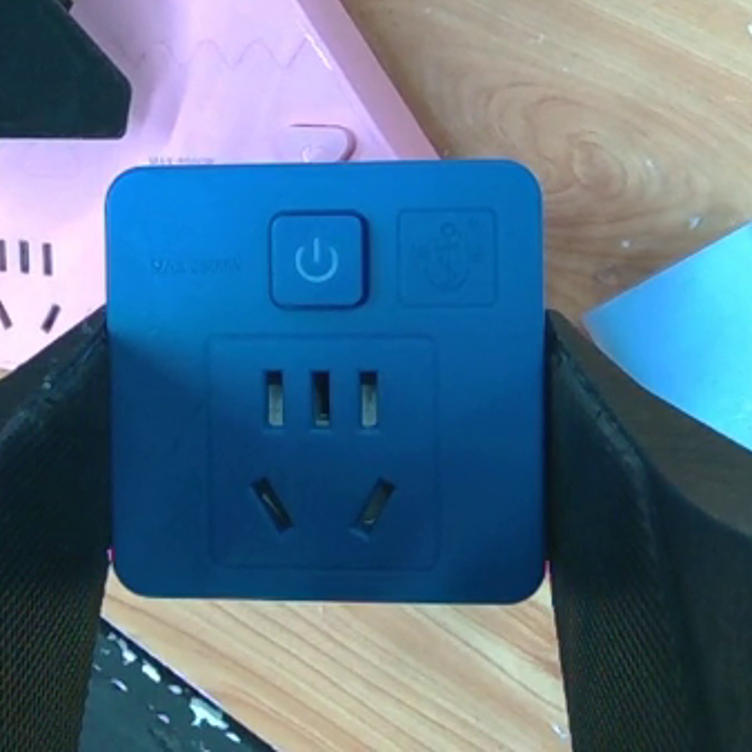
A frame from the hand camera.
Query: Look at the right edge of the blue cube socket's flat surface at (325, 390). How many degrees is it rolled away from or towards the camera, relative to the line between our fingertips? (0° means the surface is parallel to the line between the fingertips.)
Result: 4 degrees towards
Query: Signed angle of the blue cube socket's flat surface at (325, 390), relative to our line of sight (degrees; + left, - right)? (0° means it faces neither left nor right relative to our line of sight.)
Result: 7
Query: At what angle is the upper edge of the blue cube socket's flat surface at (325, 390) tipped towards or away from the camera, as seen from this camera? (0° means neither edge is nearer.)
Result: 12 degrees towards
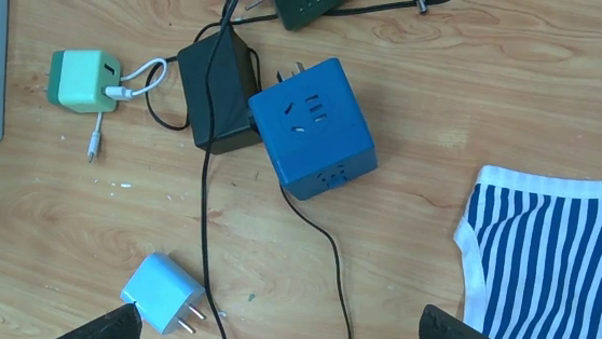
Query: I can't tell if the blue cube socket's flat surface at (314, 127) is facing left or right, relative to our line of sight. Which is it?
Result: left
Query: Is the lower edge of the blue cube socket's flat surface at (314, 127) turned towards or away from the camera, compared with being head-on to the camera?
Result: towards
